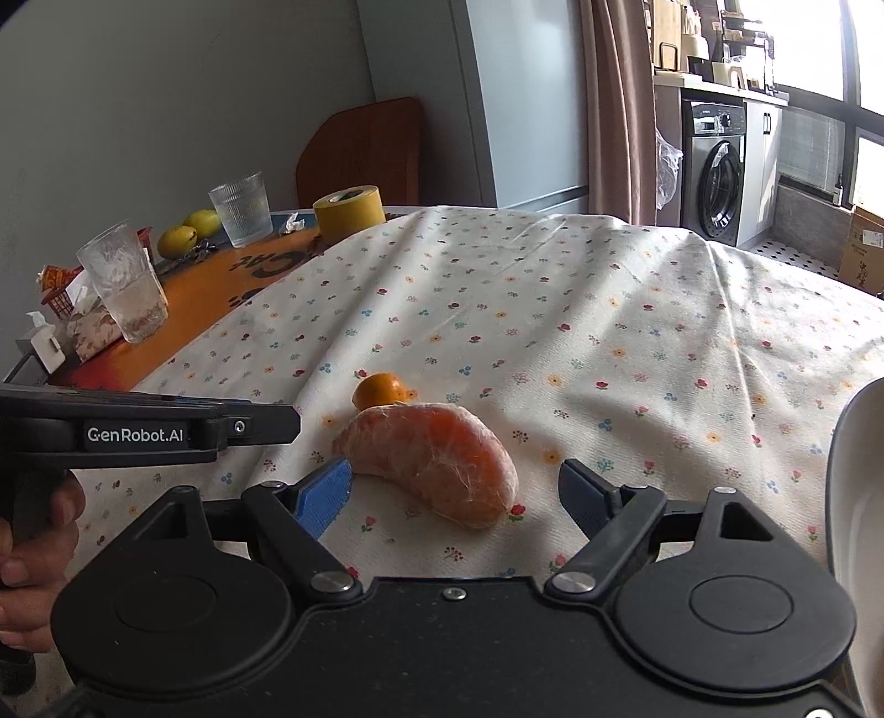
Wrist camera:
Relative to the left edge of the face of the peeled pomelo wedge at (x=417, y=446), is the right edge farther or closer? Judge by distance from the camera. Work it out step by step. Normal (right, down, forward): [-0.35, -0.57, -0.74]
Result: closer
